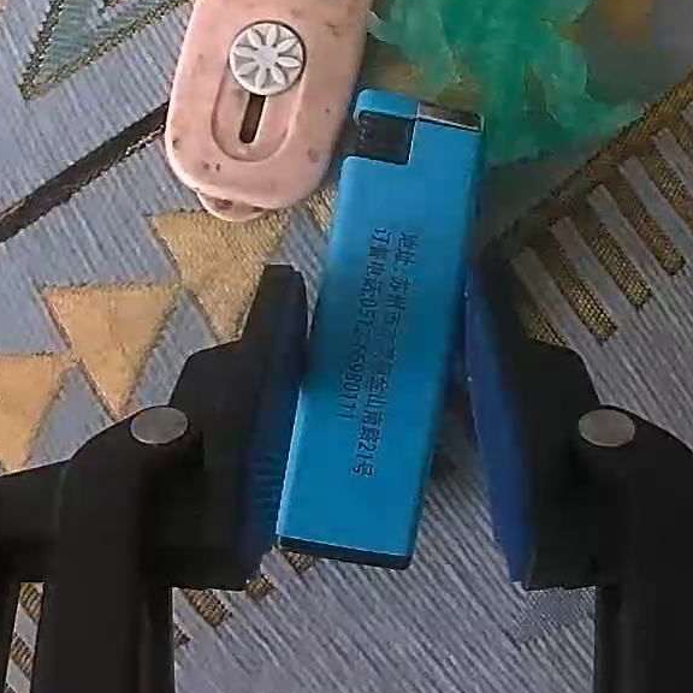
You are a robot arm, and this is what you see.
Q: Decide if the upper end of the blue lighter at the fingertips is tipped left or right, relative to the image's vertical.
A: Right.
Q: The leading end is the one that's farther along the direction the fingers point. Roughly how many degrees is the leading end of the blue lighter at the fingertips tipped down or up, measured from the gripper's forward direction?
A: Up by 50 degrees.
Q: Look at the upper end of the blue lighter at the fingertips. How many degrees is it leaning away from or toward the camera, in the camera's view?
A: Away from the camera by 8 degrees.
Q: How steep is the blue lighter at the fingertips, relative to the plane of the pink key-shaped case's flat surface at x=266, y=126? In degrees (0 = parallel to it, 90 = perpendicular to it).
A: 7 degrees.
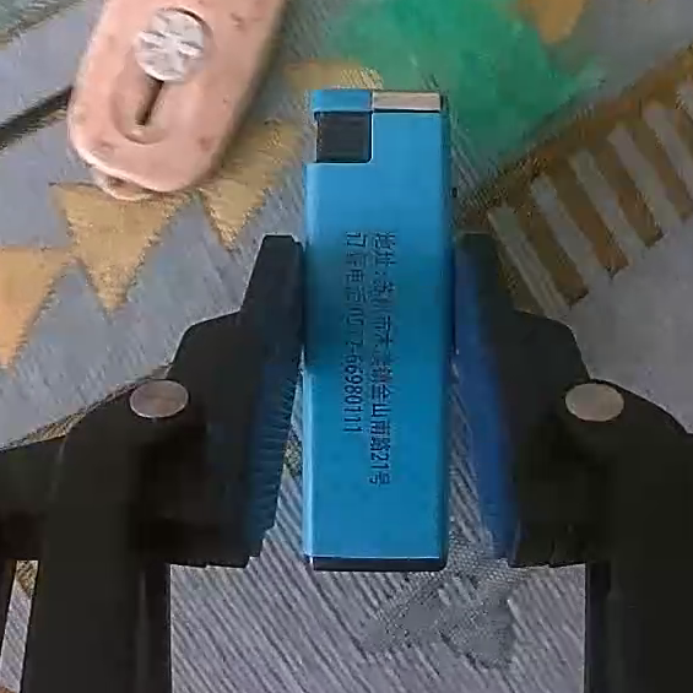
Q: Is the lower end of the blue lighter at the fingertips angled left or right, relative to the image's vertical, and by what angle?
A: 0 degrees.
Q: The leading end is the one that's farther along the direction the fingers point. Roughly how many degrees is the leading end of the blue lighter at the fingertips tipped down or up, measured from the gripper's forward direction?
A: Up by 53 degrees.
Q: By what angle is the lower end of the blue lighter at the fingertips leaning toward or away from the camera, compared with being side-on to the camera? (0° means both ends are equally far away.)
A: Toward the camera by 1 degree.
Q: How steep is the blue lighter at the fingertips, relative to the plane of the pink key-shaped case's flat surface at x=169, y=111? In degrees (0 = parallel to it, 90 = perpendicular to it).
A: 4 degrees.
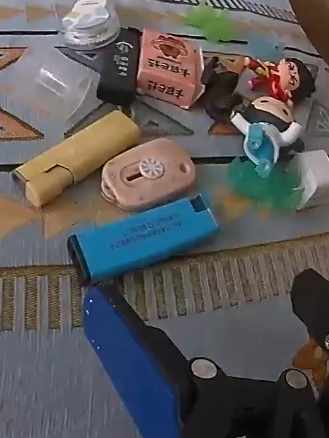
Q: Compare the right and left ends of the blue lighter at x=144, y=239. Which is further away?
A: The right end.
